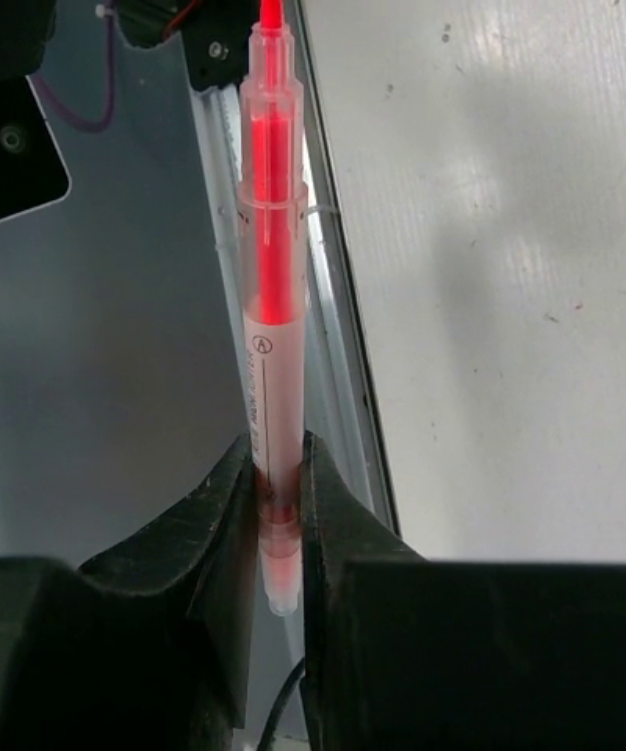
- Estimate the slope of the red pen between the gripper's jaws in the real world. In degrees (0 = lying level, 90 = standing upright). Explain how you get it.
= Ends: lower <280, 615>; upper <268, 0>
Axis, upper to lower (right, down, forward): [-0.03, 0.72, 0.69]
Up: [-0.57, 0.10, -0.81]
Result: 28 degrees
